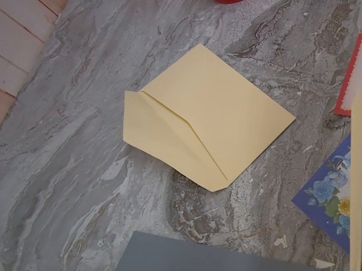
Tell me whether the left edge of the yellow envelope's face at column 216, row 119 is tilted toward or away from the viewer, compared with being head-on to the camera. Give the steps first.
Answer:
Normal (right, down, forward): [-0.57, -0.52, -0.64]
Result: away from the viewer
